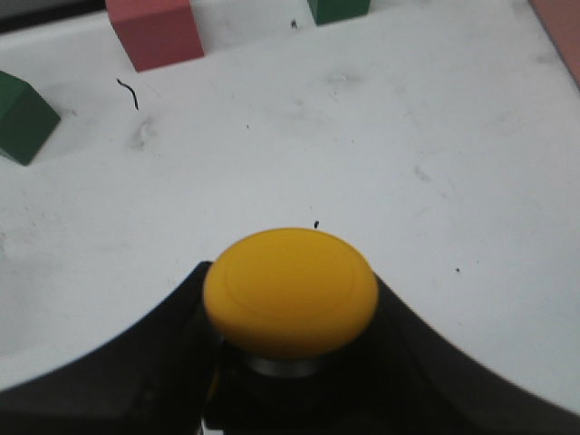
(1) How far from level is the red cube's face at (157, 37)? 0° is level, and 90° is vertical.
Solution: 87 degrees
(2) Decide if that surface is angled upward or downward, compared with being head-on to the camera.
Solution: downward
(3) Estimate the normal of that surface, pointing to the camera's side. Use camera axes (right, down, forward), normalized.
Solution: [0.29, 0.92, -0.25]
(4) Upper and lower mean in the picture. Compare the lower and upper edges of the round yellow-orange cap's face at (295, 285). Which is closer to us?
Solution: the lower edge
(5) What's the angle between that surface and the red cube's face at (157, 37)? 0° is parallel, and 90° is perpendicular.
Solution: 55 degrees
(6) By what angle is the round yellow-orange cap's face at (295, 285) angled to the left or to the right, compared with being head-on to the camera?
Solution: to the right by 1 degree
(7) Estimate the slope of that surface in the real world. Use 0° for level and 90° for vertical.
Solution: 34 degrees
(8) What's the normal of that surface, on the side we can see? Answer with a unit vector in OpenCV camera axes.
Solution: [0.00, -0.79, -0.62]
